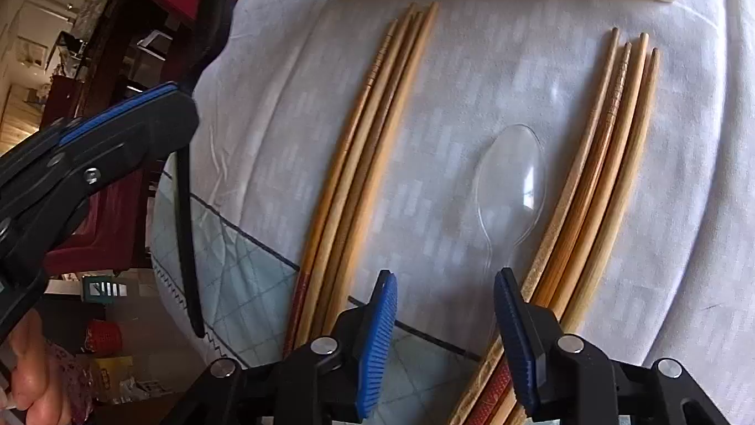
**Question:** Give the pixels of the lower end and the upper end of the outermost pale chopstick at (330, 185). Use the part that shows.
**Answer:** (285, 356) and (395, 20)

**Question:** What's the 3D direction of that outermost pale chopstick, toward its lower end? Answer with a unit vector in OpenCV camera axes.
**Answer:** [-0.32, 0.95, 0.08]

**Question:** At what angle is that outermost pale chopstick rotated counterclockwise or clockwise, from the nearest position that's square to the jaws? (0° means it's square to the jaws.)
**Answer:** 19° CW

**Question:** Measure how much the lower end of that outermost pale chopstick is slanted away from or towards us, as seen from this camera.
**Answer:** 4° away

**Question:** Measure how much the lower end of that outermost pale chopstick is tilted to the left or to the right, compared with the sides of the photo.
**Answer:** 18° left

